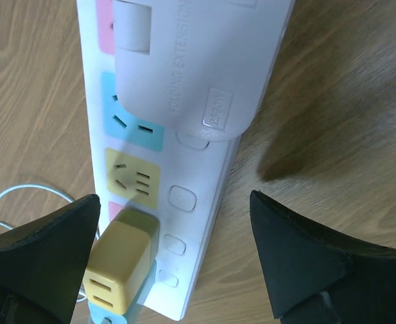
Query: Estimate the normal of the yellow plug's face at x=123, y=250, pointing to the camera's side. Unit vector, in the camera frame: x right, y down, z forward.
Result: (0.19, -0.69, -0.70)
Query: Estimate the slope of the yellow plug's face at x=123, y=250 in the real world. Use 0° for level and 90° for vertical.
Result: 83°
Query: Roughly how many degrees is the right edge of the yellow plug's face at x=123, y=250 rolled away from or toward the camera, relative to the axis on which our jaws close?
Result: away from the camera by 9°
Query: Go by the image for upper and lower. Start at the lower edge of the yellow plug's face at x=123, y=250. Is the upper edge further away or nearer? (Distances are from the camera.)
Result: further away
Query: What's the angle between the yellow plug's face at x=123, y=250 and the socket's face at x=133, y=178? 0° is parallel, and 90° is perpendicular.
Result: 82°
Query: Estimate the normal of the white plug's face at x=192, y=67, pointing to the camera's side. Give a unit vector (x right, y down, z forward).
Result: (-0.34, 0.50, -0.79)
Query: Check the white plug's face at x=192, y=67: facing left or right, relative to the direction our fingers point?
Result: left
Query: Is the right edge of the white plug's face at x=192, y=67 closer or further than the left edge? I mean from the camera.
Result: closer
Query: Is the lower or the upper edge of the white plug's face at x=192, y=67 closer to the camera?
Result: the upper edge
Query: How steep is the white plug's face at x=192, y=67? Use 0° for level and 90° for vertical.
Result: 2°
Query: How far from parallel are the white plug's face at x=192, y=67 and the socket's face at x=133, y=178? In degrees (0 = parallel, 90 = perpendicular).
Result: 1°
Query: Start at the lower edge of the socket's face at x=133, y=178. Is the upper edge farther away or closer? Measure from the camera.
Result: closer
